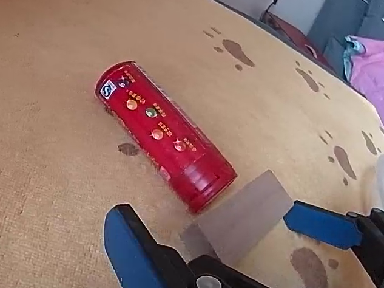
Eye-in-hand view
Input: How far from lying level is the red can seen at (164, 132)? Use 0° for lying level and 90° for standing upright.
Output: 1 deg.
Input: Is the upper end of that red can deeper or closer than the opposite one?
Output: Deeper.
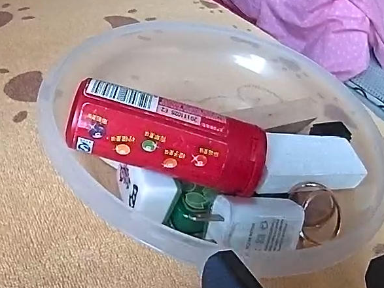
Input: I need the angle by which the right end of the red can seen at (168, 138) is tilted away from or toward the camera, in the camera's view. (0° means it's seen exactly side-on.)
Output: 7 deg away.
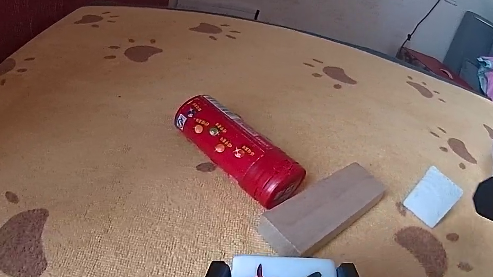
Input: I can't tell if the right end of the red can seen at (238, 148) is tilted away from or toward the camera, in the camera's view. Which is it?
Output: Toward.
